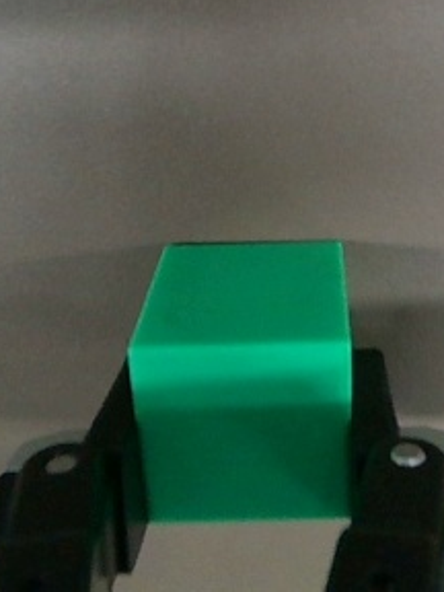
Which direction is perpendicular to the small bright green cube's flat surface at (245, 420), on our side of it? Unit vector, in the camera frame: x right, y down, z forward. [-0.12, 0.41, -0.90]
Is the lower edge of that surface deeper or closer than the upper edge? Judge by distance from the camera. Deeper
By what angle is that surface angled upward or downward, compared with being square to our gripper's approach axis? Down by 4 deg
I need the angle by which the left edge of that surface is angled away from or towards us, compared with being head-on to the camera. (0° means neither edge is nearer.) Away by 6 deg
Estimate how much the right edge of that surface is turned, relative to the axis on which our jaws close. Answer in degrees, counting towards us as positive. 2
